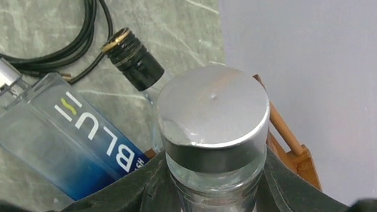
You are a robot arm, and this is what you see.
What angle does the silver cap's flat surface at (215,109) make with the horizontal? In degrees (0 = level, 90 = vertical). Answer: 51 deg
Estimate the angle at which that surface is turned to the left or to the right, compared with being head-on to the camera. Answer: 1 deg left
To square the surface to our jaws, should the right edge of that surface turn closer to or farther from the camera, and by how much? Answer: turn it 1 deg closer to the camera
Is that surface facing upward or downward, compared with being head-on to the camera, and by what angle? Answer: 36 deg up
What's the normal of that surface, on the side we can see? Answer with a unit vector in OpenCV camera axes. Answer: (-0.09, -0.60, -0.80)
